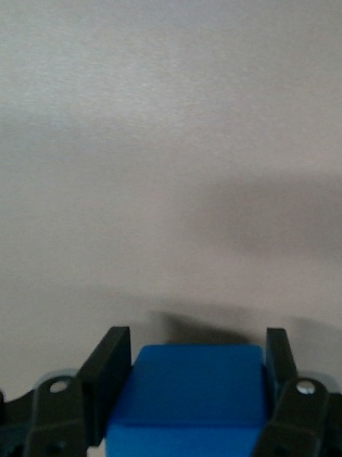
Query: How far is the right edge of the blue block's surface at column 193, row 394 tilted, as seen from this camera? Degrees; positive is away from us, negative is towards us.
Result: -3
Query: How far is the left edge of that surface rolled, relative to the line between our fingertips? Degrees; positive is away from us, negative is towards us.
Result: 0
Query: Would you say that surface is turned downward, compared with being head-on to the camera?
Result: no
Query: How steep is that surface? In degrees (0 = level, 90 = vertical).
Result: 90°
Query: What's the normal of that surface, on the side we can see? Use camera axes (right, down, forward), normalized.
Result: [-0.03, -0.98, -0.20]
